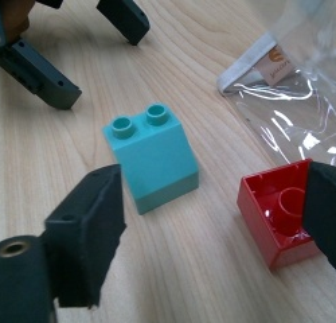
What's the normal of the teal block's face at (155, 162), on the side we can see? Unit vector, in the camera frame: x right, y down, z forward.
(0.22, 0.00, -0.97)
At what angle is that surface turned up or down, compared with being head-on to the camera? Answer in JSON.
{"direction": "none", "degrees": 0}
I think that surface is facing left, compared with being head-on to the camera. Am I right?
no
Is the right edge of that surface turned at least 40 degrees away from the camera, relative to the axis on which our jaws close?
no
